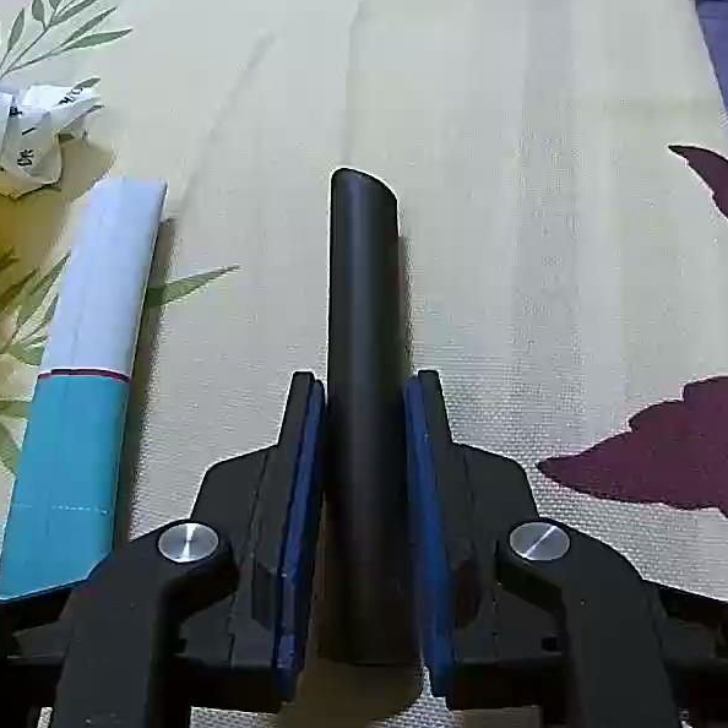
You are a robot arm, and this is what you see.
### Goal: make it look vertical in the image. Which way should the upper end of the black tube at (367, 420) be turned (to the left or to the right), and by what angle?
Turn it 1 degree right.

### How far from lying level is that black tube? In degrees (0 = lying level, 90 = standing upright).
1 degree.

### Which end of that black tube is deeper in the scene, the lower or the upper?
Upper.

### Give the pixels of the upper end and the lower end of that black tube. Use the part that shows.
(365, 168) and (370, 669)

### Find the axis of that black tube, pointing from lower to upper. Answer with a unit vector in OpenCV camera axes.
x=-0.01, y=-0.87, z=0.49

